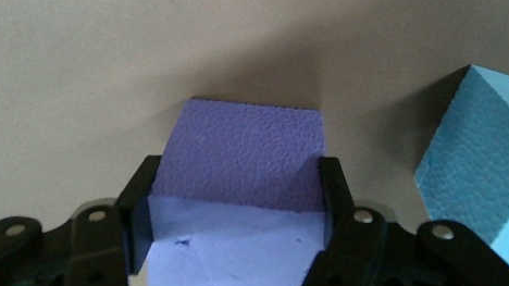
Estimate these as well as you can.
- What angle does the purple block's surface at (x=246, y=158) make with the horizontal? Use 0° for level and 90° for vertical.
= 86 deg
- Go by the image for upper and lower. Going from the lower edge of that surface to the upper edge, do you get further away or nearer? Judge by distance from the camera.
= Further away
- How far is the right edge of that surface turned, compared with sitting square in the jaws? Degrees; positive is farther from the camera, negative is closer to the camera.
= 5
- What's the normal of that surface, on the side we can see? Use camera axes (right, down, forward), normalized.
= (0.06, -0.78, -0.63)
